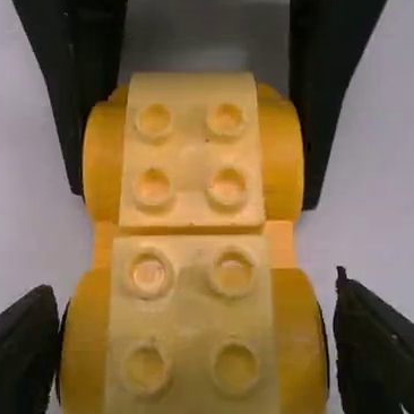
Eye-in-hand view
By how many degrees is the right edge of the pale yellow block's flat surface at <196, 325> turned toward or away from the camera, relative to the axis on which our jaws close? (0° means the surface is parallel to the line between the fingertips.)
Away from the camera by 1 deg
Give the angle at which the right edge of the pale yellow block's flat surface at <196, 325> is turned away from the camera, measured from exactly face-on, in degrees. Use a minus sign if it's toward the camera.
1
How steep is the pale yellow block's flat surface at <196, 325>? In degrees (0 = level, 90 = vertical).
2 deg
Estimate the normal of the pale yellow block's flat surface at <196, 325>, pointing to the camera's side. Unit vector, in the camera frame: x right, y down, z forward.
x=0.03, y=-0.25, z=-0.97
